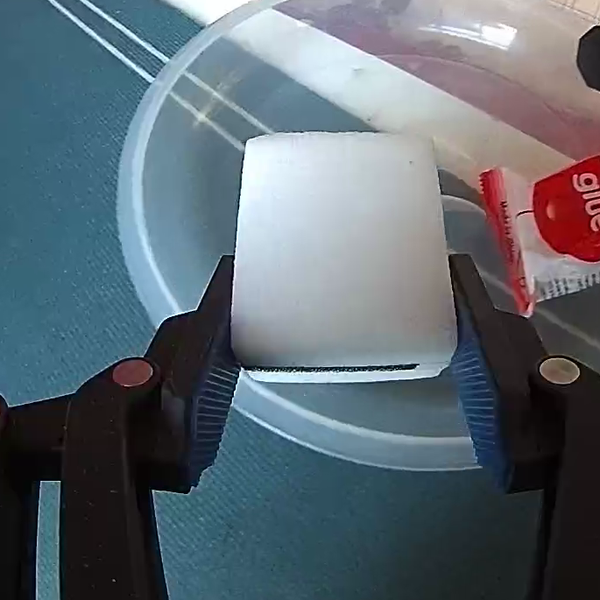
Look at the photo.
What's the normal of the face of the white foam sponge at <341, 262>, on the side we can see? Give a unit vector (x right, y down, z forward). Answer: (-0.02, -0.27, -0.96)
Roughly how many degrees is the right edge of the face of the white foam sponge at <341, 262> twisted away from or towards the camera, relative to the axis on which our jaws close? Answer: Away by 2°
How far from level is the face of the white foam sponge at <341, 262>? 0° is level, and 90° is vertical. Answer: 7°
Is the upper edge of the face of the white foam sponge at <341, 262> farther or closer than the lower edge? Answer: Farther
